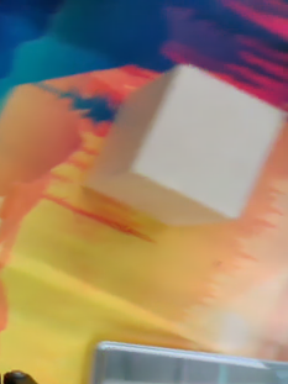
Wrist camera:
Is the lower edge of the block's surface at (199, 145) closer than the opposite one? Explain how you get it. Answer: Normal (right, down, forward): x=0.46, y=-0.08, z=-0.89
Result: Yes.
